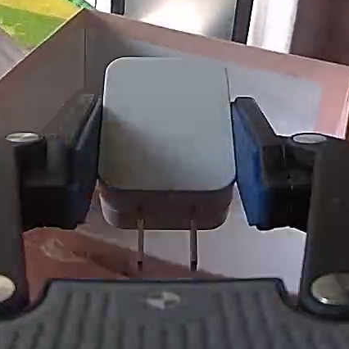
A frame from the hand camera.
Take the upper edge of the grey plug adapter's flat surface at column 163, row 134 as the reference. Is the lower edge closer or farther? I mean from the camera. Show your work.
Normal (right, down, forward): x=0.00, y=-0.43, z=-0.90
Result: closer

